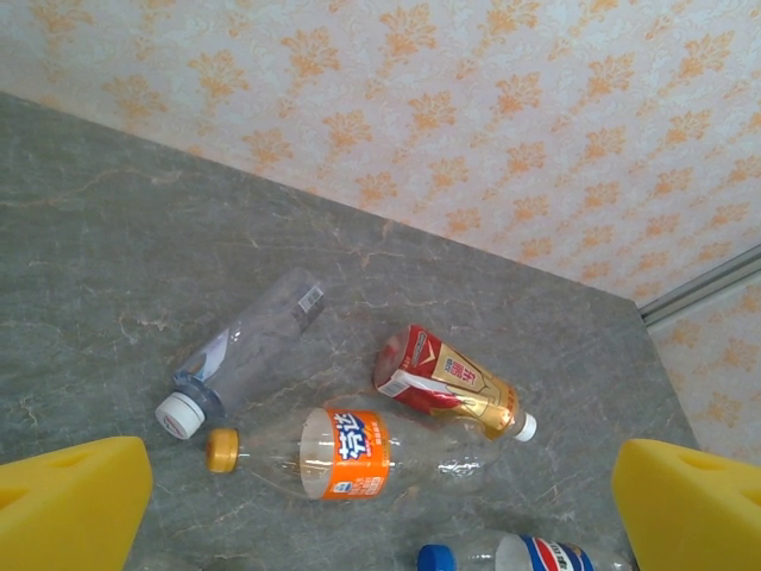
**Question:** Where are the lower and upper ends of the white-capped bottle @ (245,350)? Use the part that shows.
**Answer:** (170,433) and (313,276)

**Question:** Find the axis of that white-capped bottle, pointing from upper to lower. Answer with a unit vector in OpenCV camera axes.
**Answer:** [-0.46, 0.61, -0.65]

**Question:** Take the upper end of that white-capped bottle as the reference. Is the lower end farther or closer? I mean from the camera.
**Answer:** Closer.

